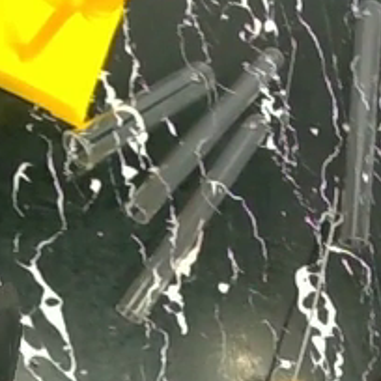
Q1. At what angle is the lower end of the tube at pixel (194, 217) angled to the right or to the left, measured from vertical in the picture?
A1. 33° left

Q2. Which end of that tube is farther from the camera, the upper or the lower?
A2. upper

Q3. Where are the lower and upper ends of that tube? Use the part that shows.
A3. (127, 319) and (260, 117)

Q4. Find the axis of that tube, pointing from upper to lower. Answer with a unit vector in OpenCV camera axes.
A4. x=-0.49, y=0.73, z=-0.47

